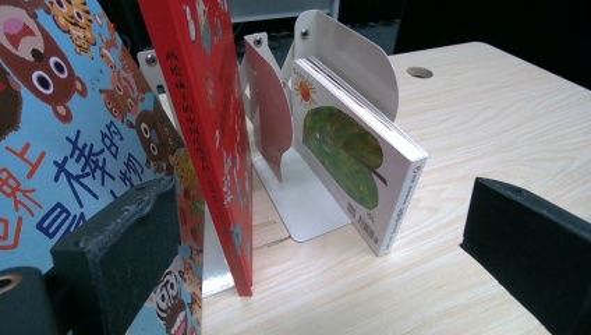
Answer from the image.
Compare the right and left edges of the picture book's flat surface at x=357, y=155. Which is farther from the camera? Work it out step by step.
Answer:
Normal (right, down, forward): x=-0.89, y=0.34, z=-0.32
Result: Left
